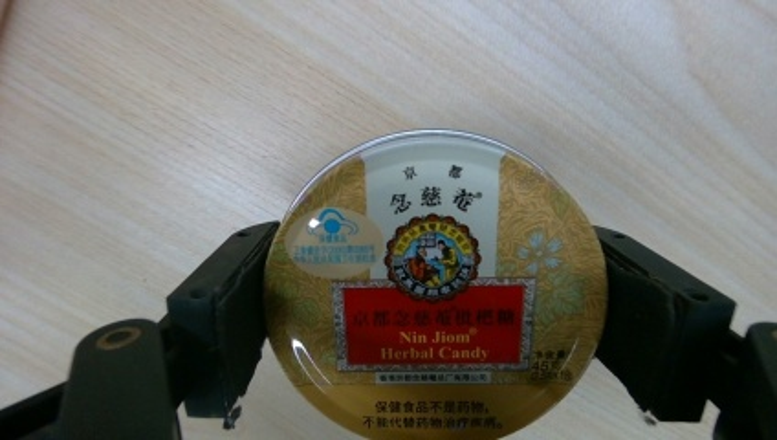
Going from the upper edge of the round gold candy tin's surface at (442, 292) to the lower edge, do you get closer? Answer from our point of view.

No.

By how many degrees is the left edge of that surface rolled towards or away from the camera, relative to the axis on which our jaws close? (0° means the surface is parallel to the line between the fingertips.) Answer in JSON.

{"direction": "away", "degrees": 2}

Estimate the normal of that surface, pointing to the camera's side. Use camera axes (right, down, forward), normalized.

(-0.03, 0.19, -0.98)

